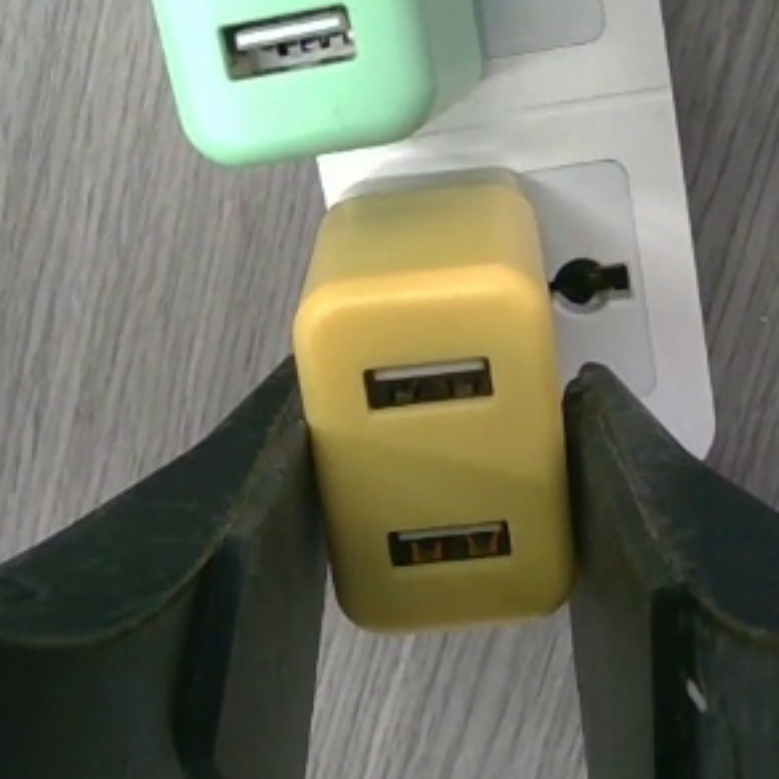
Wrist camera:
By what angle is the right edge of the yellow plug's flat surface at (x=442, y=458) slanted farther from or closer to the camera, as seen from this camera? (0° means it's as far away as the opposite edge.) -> Closer to the camera by 1°.
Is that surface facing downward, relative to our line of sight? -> Yep.
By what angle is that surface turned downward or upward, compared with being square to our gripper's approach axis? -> Upward by 33°.
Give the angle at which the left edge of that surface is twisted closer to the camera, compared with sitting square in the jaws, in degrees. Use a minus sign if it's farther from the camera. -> 0
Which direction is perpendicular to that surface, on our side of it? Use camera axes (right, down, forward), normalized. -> x=-0.06, y=0.41, z=-0.91
